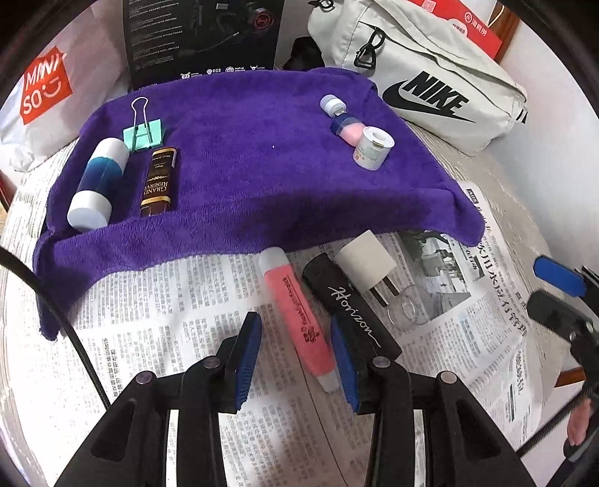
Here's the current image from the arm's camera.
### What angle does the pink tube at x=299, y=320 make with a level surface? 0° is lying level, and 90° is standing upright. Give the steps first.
Ends: upper x=266, y=248; lower x=334, y=390
Axis, lower to upper (right, down, forward): x=-0.43, y=-0.85, z=0.32
Up: x=0.16, y=-0.49, z=-0.86
Result: 4°

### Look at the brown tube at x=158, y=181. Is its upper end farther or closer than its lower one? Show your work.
Ends: upper x=166, y=146; lower x=153, y=217
Axis, lower to upper (right, down, forward): x=-0.24, y=-0.87, z=0.43
Result: farther

